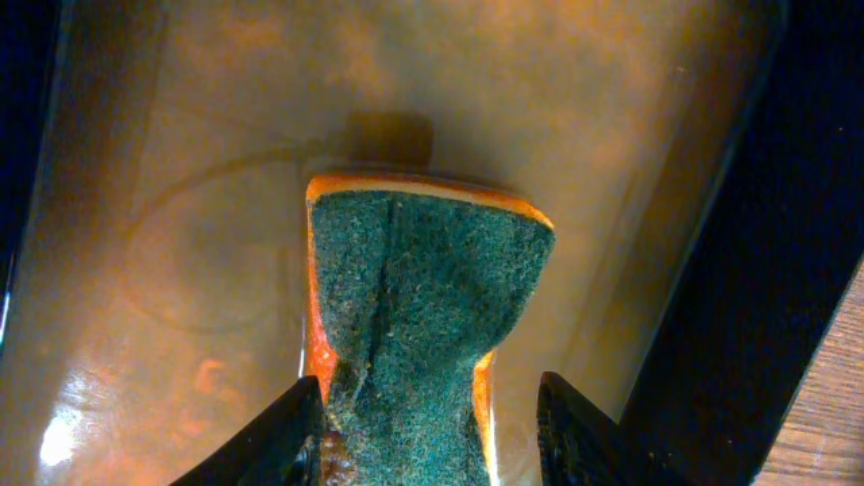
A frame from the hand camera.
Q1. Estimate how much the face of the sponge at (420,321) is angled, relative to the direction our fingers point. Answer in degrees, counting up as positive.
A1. 11

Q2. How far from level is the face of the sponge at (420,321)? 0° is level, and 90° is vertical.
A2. 3 degrees

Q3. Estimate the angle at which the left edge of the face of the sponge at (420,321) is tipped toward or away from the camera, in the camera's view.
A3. toward by 7 degrees

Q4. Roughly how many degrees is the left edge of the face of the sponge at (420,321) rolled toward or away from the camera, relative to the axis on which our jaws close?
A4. toward by 8 degrees

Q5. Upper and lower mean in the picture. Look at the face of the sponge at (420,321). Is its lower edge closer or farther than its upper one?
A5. farther

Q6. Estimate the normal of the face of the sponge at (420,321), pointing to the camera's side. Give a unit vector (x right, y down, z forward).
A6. x=0.13, y=0.25, z=-0.96

